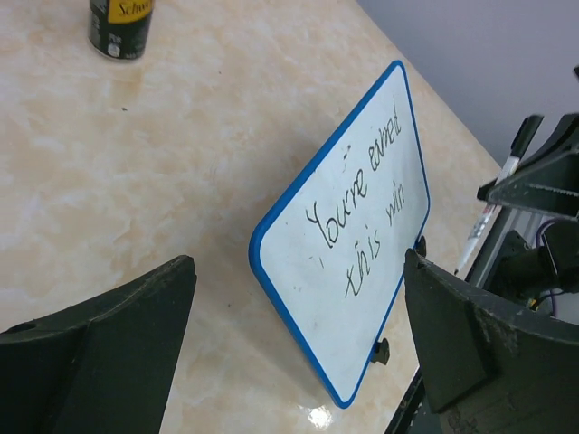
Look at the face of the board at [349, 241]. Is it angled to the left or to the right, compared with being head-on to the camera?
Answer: right
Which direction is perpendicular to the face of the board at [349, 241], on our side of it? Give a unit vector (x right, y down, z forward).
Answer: x=0.79, y=0.04, z=-0.61
